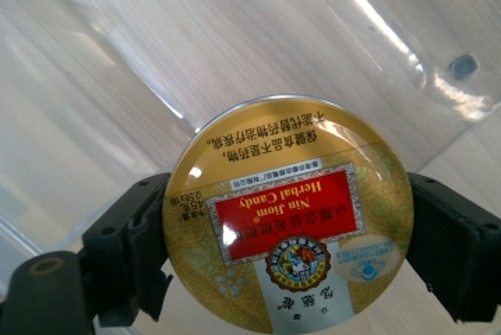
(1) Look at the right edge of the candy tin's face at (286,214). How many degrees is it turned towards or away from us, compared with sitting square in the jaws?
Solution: 0 degrees
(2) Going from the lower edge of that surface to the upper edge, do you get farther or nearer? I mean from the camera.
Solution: nearer
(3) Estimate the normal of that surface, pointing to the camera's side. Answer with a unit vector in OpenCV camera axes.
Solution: [-0.02, 0.15, -0.99]
